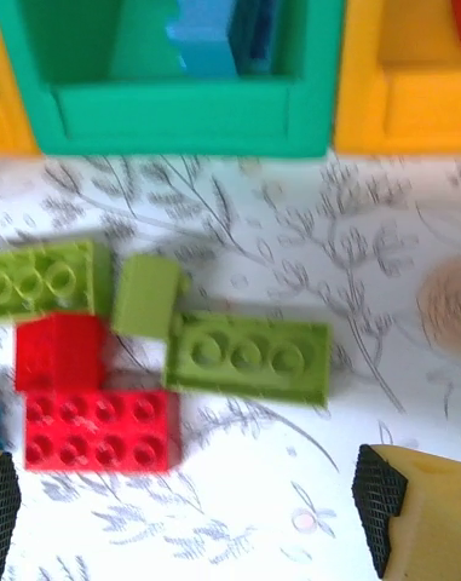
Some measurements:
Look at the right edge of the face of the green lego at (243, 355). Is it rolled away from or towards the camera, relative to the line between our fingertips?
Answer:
towards the camera
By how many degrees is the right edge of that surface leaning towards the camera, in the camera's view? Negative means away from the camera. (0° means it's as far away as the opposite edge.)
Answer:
9
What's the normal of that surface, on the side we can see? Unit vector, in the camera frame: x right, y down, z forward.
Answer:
x=-0.19, y=-0.17, z=-0.97
